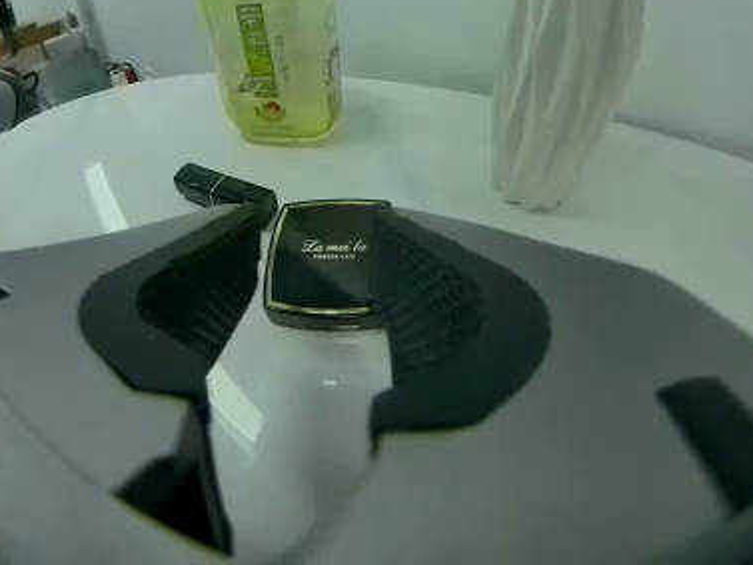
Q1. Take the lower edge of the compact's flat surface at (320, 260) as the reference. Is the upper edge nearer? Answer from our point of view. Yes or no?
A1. No.

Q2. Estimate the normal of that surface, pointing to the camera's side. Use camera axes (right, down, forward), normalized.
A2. x=0.03, y=-0.43, z=-0.90

